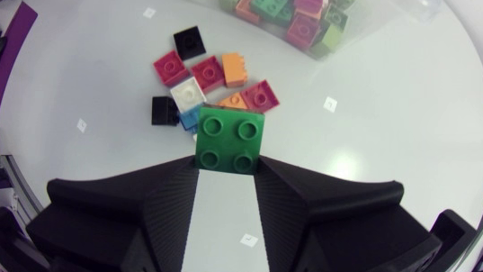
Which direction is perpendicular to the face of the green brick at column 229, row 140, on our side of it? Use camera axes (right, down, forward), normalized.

(0.06, 0.23, -0.97)

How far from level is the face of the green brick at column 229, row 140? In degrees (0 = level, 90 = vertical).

14 degrees

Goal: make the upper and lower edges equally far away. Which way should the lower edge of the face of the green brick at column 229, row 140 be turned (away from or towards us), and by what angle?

turn it towards us by 15 degrees

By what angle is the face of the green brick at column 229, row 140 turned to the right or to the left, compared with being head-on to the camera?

0 degrees

